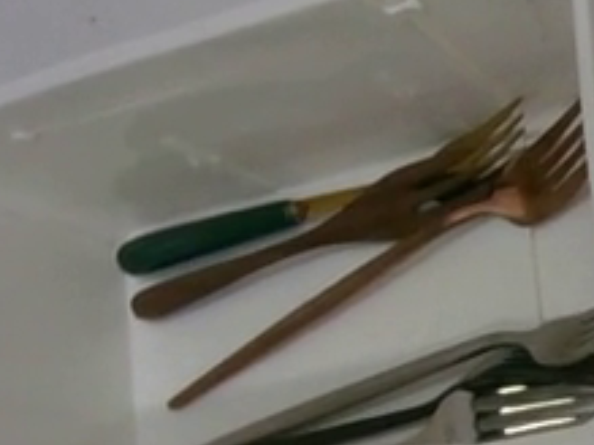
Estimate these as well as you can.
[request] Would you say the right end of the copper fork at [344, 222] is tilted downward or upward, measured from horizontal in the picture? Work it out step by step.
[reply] Ends: right [535, 136]; left [137, 317]
Result: up
